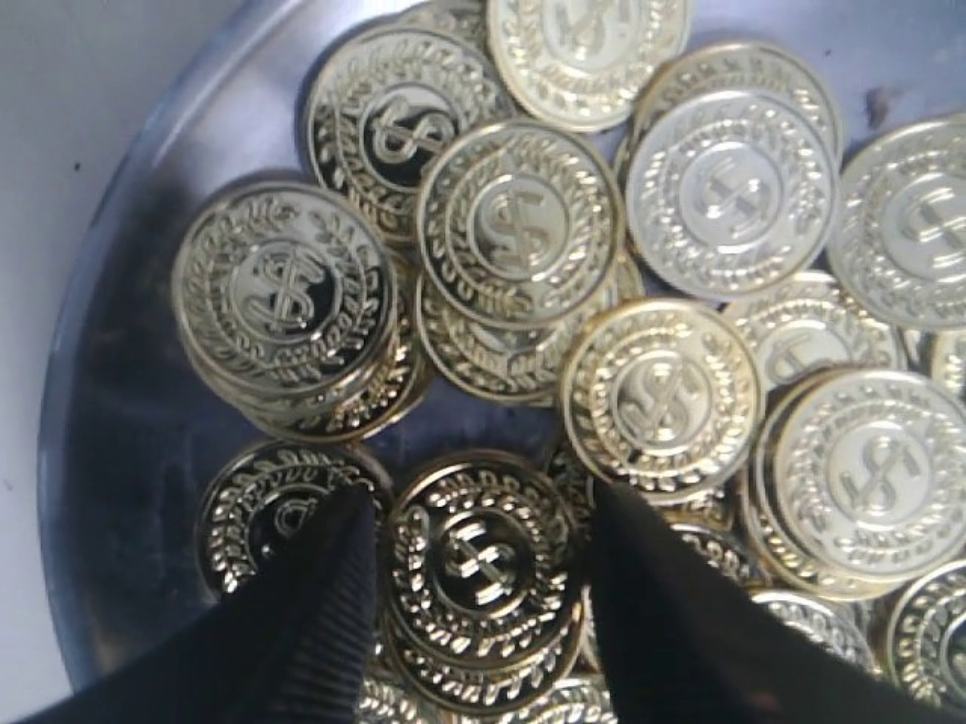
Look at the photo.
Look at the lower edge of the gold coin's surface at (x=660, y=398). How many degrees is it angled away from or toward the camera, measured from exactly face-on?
7 degrees away from the camera.
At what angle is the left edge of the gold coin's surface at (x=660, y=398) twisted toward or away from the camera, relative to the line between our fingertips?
1 degree toward the camera.
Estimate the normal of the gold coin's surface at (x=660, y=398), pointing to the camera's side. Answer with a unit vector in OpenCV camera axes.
(0.03, 0.07, -1.00)
